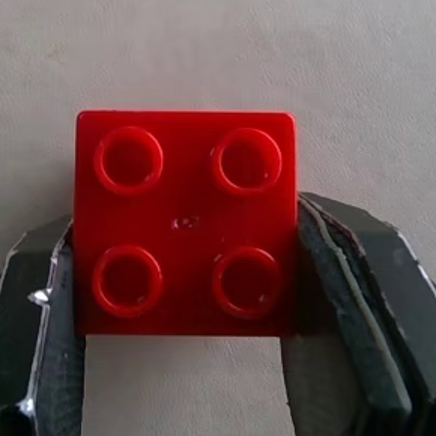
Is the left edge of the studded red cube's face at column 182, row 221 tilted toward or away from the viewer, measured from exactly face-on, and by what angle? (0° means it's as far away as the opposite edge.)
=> 2° toward
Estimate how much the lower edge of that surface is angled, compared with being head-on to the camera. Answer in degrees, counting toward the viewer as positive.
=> -1
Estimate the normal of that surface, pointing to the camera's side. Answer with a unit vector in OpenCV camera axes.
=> [0.09, 0.00, -1.00]
